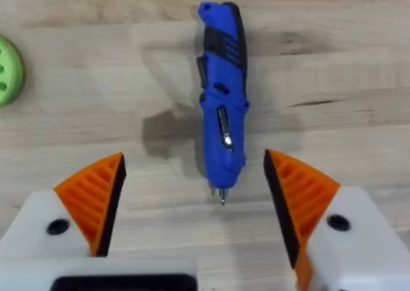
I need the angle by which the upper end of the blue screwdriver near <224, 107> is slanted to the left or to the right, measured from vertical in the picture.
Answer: 0 deg
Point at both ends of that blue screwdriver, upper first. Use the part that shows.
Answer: <225, 1> and <224, 204>
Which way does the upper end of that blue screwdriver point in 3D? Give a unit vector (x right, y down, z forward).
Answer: [0.00, -0.99, -0.15]
